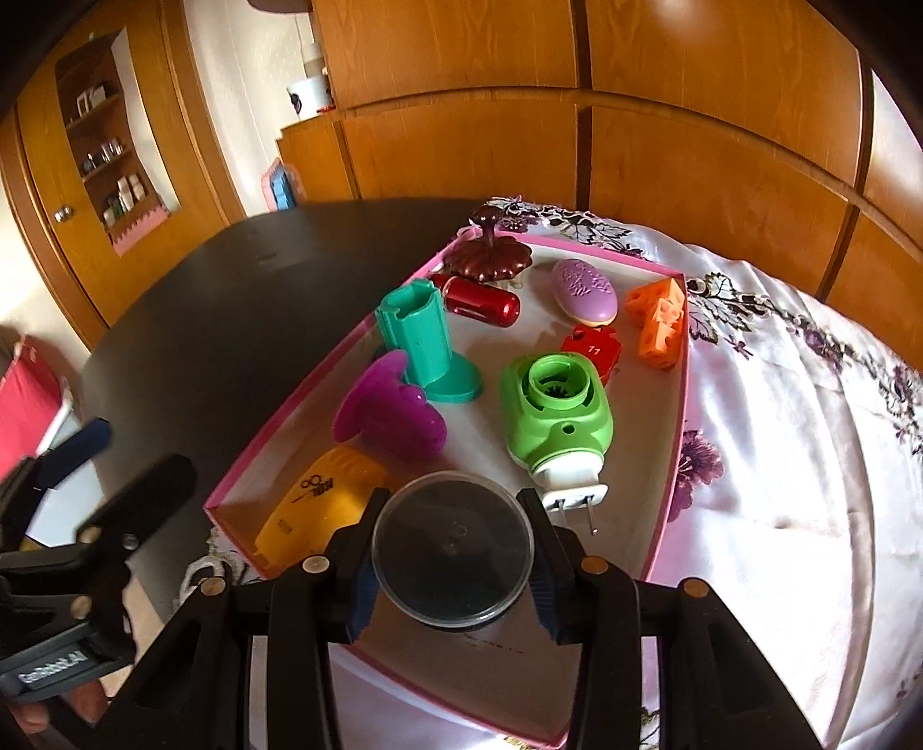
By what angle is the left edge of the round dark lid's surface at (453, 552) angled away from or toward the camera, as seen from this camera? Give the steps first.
Normal (right, down, forward): x=-0.07, y=-0.52, z=-0.85
Result: Away from the camera by 5°
